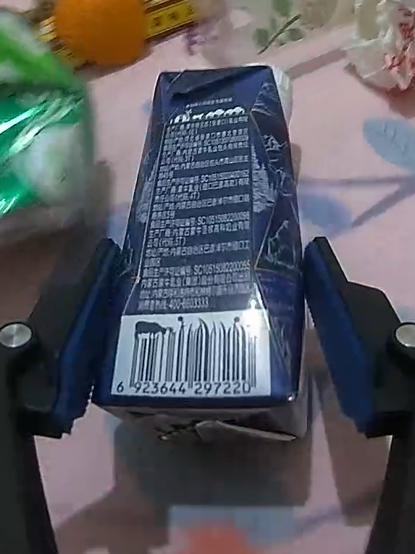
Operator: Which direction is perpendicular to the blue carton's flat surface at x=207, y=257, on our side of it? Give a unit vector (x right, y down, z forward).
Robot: (-0.19, -0.48, -0.85)
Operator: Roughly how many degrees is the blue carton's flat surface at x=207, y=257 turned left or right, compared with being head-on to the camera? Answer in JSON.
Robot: {"direction": "left", "degrees": 13}
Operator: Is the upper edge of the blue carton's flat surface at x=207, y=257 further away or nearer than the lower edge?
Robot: further away
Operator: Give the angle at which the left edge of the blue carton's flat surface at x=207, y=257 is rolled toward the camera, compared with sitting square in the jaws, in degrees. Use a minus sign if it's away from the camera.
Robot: -11
